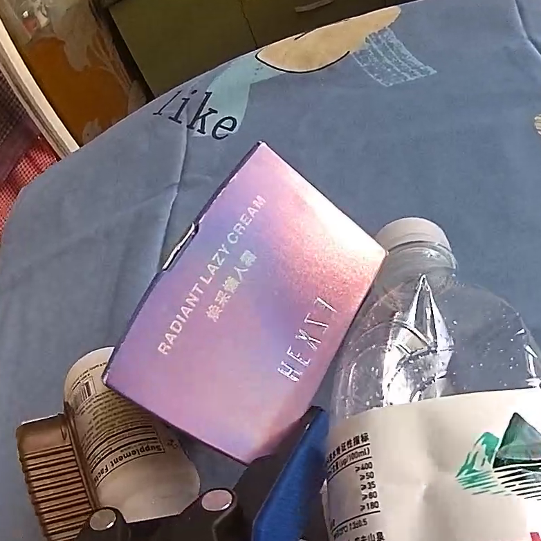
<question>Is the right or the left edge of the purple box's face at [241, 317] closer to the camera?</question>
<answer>left</answer>
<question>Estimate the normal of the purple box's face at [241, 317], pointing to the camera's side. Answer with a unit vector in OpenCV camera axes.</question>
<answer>(0.27, -0.14, -0.95)</answer>
